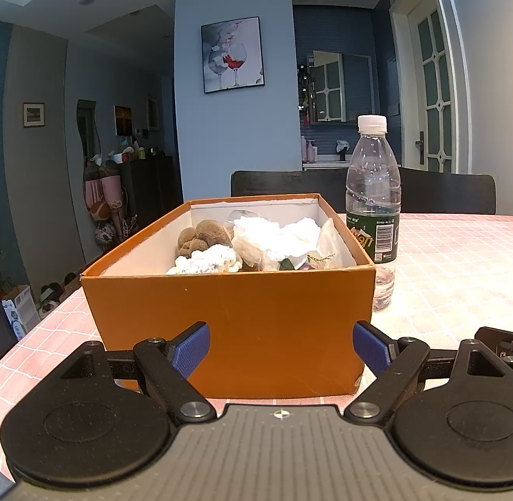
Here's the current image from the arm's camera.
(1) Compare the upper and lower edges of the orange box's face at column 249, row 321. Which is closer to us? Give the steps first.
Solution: Normal (right, down, forward): x=-0.07, y=0.37, z=-0.93
Result: upper
